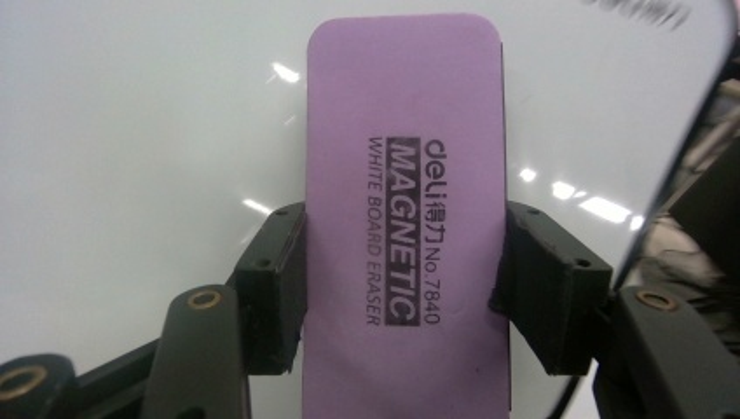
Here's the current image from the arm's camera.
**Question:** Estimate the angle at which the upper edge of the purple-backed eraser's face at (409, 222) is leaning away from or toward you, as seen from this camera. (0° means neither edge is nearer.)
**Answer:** 3 degrees toward me.

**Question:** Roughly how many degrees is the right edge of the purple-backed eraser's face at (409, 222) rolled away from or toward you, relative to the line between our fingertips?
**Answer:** 8 degrees toward me.

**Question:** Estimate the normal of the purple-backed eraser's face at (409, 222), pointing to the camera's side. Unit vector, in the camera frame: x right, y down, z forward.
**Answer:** (-0.14, 0.02, -0.99)

